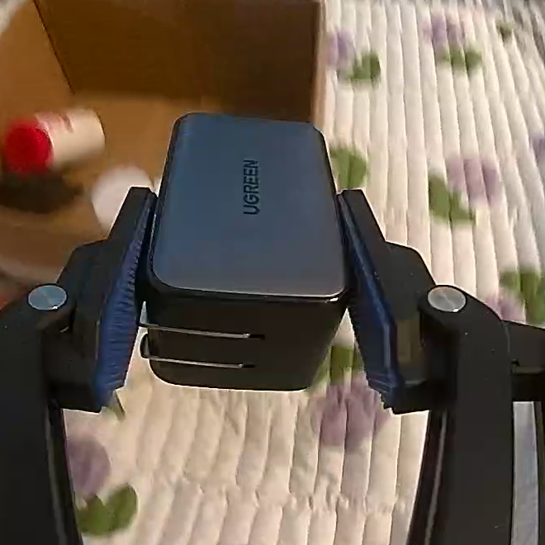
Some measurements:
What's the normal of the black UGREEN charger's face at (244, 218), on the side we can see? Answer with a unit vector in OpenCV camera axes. [0.08, -0.61, -0.79]
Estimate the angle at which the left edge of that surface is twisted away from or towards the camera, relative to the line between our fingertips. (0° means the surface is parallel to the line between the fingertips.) 3° towards
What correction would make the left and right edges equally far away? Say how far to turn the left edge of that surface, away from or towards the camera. turn it 4° away from the camera
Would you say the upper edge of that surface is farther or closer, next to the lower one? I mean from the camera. farther
